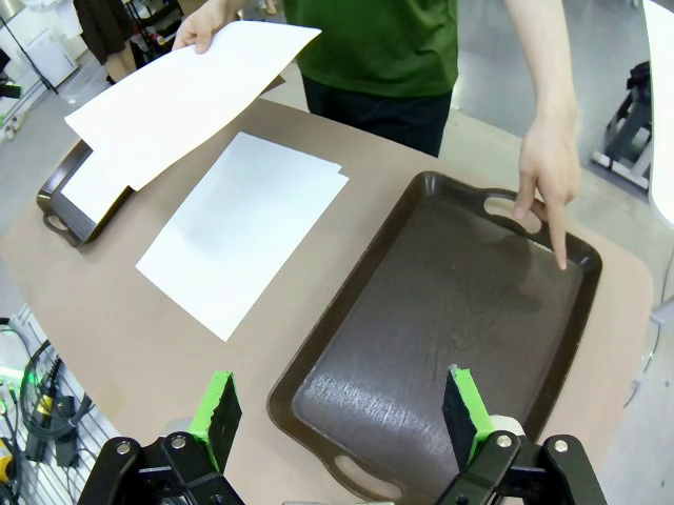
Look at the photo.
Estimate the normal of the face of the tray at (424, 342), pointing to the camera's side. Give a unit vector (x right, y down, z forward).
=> [-0.15, -0.46, -0.87]
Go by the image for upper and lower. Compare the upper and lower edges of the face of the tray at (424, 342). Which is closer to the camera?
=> the lower edge
